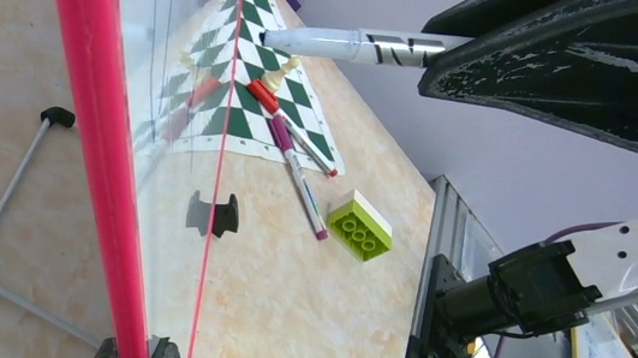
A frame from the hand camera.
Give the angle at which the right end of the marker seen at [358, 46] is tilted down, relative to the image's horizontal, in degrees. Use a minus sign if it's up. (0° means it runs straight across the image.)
5

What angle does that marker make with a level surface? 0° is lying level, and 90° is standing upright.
35 deg.

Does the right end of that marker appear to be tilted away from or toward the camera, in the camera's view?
Away.

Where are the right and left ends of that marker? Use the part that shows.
[467, 55] and [259, 38]

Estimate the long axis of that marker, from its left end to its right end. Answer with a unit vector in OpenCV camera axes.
[0.96, 0.12, 0.25]

